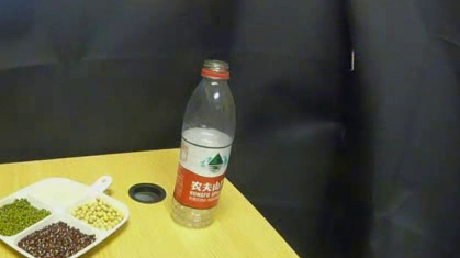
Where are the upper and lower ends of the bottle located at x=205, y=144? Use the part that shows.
x=214, y=60 and x=189, y=226
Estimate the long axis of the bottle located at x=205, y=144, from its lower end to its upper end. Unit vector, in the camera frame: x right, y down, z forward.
(0.15, -0.98, -0.14)
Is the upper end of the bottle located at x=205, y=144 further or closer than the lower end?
closer
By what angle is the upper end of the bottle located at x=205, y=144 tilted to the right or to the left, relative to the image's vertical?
right by 9 degrees
